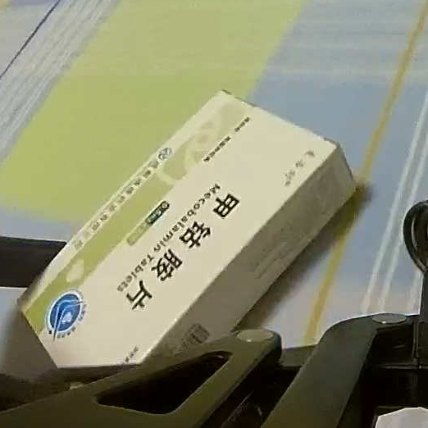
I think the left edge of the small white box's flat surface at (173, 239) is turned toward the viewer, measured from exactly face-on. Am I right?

No

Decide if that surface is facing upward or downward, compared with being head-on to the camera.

Up

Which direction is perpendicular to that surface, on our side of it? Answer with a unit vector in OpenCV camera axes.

[-0.43, -0.55, -0.71]

